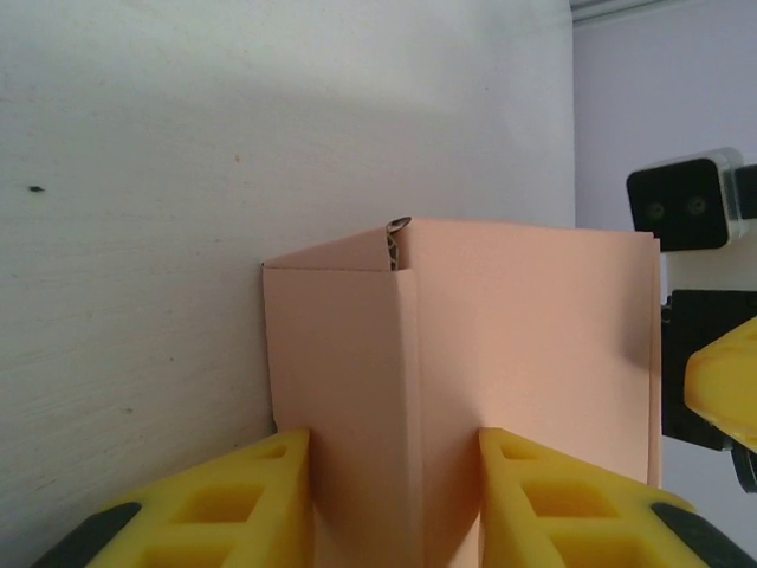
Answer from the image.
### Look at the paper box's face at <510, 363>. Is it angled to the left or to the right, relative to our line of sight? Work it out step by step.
Normal (right, down, forward): [0.68, 0.02, -0.73]
Result: Right.

